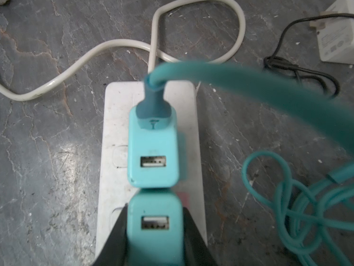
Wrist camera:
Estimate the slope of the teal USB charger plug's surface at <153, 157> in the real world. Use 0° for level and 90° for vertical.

2°

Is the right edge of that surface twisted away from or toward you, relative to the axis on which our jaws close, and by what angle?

2° toward me

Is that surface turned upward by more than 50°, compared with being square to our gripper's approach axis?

Nope

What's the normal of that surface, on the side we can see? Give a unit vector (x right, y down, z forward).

x=0.09, y=-0.16, z=-0.98

